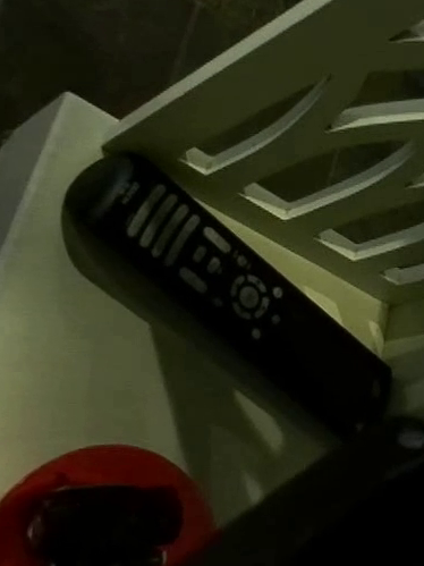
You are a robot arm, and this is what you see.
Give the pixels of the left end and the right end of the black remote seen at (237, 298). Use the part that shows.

(85, 169) and (379, 418)

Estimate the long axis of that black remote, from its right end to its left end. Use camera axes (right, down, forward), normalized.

x=-0.69, y=-0.60, z=-0.39

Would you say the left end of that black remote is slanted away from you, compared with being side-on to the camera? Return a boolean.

False

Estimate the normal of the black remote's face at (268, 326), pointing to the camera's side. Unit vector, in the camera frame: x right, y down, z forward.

x=0.56, y=-0.08, z=-0.82

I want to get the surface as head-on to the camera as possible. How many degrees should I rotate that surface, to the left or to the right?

Turn it 38° left.

